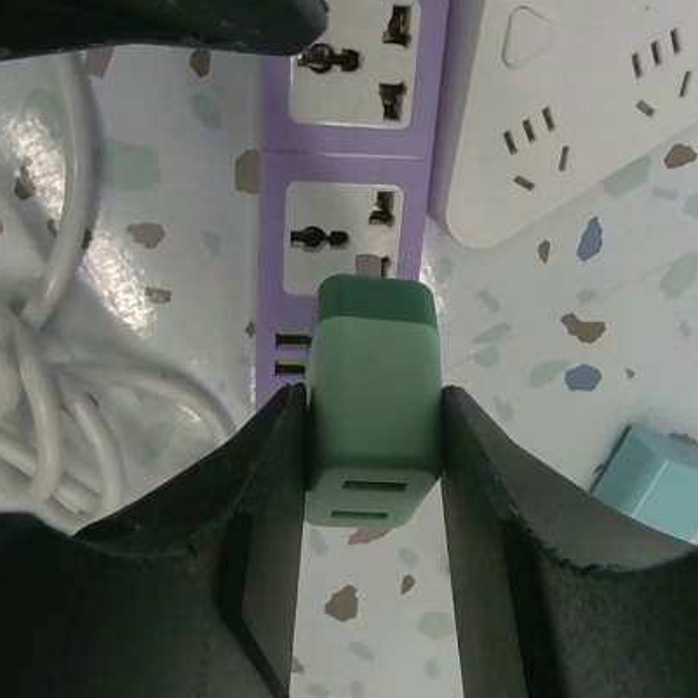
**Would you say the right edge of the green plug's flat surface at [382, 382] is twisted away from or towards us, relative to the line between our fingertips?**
away from us

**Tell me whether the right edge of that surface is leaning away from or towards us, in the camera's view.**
away from us

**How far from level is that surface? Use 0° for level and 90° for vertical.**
54 deg

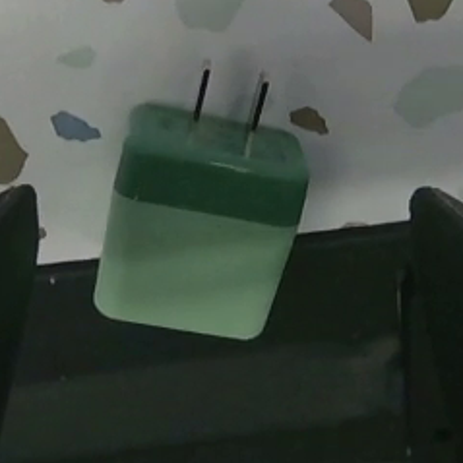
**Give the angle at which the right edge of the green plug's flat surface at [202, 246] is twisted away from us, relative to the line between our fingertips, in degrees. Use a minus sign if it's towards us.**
5

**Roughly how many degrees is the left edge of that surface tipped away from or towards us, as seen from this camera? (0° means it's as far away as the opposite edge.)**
3 deg towards us

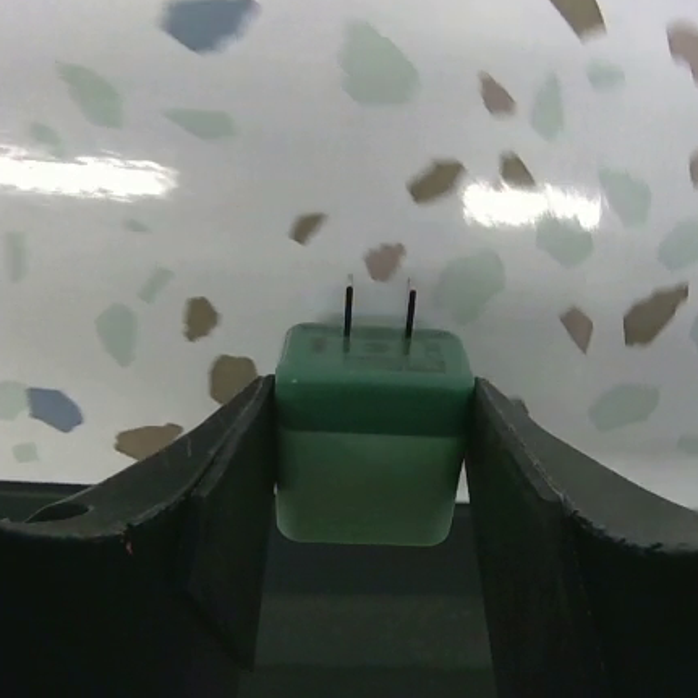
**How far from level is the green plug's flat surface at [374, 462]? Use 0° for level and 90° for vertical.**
3 deg

